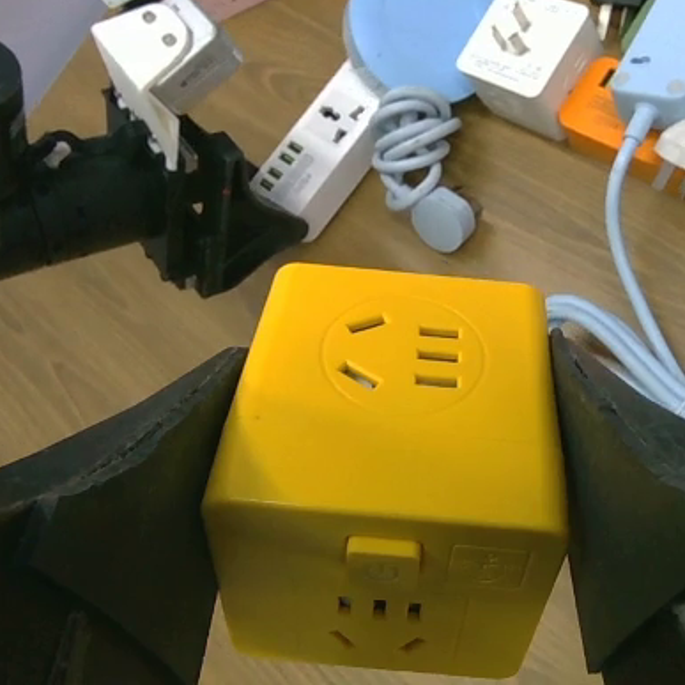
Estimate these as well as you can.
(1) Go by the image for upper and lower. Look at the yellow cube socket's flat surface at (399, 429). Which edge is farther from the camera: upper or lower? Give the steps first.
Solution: Normal (right, down, forward): x=0.00, y=-0.66, z=-0.75
Result: Upper.
